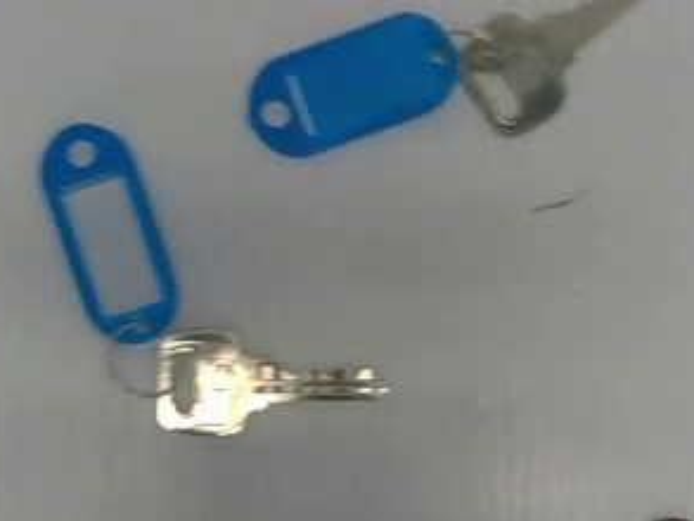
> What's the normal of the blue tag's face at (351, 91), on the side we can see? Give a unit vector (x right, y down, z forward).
(-0.01, -0.16, -0.99)
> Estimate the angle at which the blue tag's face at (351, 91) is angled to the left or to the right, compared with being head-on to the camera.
0°
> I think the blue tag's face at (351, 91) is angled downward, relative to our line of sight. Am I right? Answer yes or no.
no
